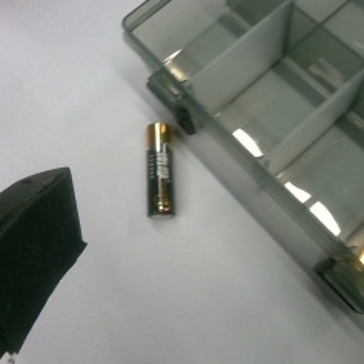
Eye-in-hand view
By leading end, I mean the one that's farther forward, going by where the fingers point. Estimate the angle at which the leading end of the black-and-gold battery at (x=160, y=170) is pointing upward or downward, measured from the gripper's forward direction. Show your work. Ends: upper (x=158, y=123); lower (x=162, y=217)
Axis, lower to upper (right, down, forward): [-0.05, -0.97, 0.24]
Fingers: [0.10, -0.30, 0.95]
Result: Upward by 59 degrees
